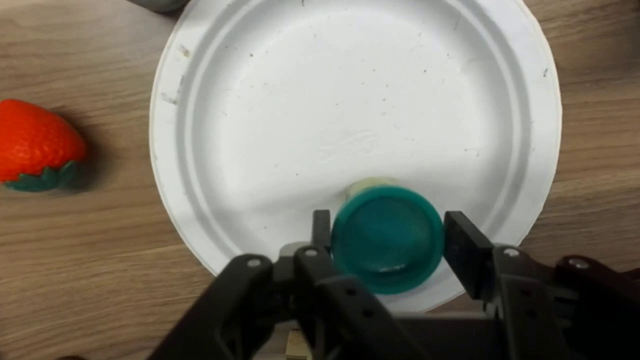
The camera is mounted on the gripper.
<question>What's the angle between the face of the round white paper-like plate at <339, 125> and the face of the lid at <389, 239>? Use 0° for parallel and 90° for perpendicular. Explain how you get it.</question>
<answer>Normal (right, down, forward): (-0.04, 0.25, -0.97)
Other normal: (-0.11, 0.16, -0.98)
Result: 7 degrees</answer>
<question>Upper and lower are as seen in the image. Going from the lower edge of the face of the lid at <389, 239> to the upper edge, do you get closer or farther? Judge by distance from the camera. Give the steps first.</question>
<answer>Normal (right, down, forward): (-0.11, 0.16, -0.98)
Result: closer</answer>
